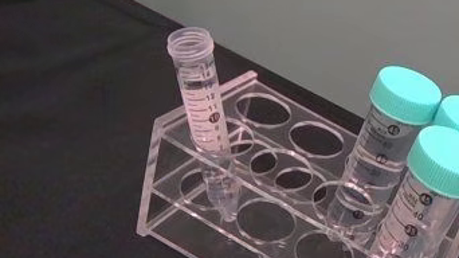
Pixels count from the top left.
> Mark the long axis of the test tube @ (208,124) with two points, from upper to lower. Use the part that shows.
(184,28) and (231,220)
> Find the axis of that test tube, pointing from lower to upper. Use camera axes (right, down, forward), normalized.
[-0.17, -0.77, -0.61]
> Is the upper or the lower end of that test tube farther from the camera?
lower
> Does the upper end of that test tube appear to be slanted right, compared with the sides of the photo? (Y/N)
N
